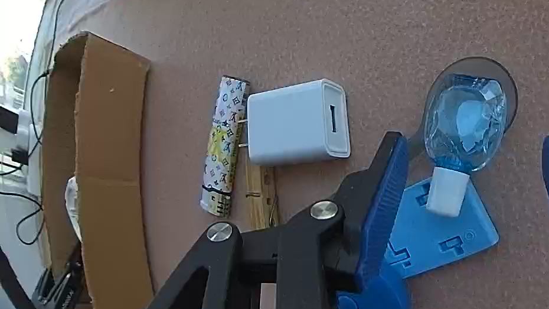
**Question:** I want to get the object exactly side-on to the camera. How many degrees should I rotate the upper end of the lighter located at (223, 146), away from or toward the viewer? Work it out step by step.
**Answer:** Ends: upper (235, 77); lower (216, 216)
Axis, lower to upper (right, down, forward): [0.18, -0.98, -0.10]
Result: turn it 6 degrees away from the viewer

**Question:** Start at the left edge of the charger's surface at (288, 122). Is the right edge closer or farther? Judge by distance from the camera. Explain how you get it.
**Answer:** Normal (right, down, forward): [-0.63, -0.05, -0.77]
Result: closer

